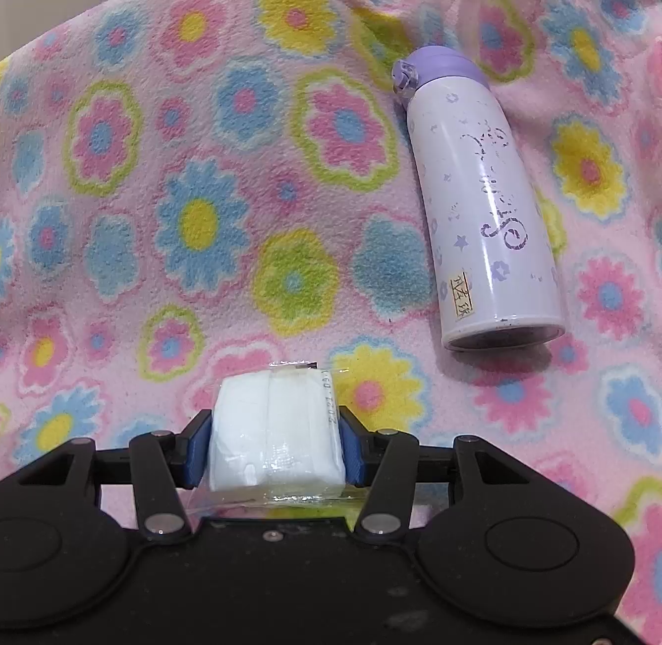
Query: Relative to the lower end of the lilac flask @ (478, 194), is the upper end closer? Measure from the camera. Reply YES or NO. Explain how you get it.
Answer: Ends: upper (423, 46); lower (505, 349)
Axis, lower to upper (right, down, forward): (-0.02, -0.97, 0.26)
Result: NO
